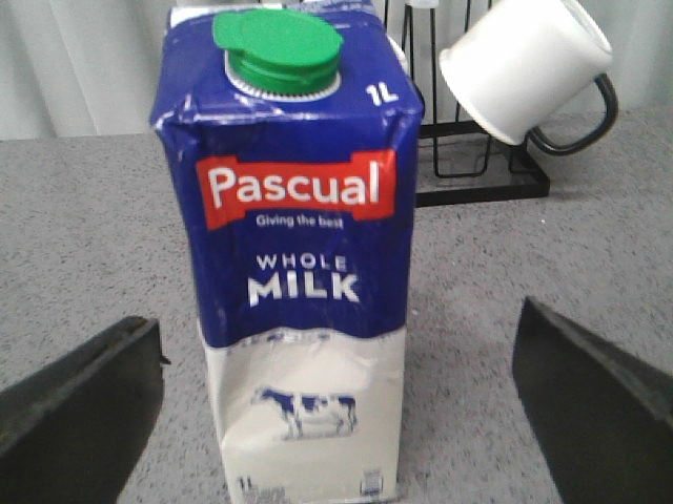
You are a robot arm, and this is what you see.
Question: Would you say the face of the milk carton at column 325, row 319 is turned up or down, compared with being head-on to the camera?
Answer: down

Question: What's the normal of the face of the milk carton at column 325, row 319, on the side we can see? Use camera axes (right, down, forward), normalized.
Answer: (0.05, 0.54, -0.84)

